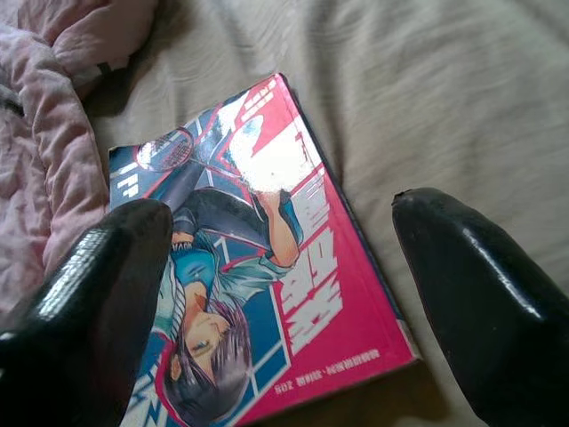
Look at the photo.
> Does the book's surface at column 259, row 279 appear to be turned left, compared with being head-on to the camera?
Yes.
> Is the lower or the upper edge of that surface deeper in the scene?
Upper.
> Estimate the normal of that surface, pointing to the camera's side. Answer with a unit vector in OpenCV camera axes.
(-0.35, -0.48, -0.80)
